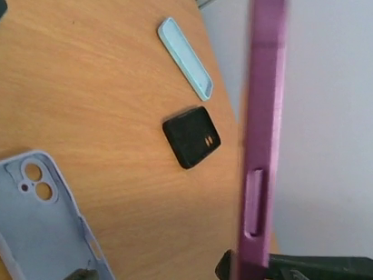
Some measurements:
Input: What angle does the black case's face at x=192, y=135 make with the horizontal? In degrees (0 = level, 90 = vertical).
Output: 3°
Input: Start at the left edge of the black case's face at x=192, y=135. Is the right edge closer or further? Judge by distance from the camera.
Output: Further
